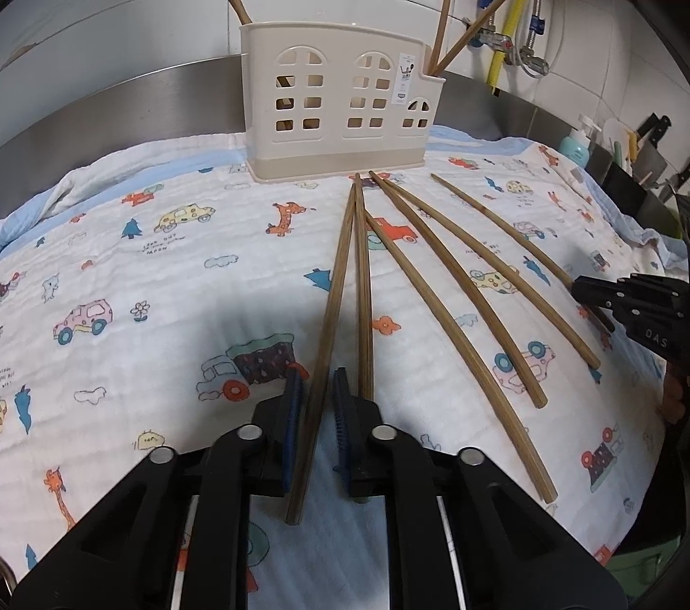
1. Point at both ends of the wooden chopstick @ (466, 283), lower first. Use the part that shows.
(542, 407) and (370, 172)
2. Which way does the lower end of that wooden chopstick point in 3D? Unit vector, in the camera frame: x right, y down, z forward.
(0.37, 0.77, -0.52)
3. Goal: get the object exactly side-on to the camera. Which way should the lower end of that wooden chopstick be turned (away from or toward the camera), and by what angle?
turn it 29° away from the camera
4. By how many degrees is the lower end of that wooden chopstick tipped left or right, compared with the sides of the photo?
36° right
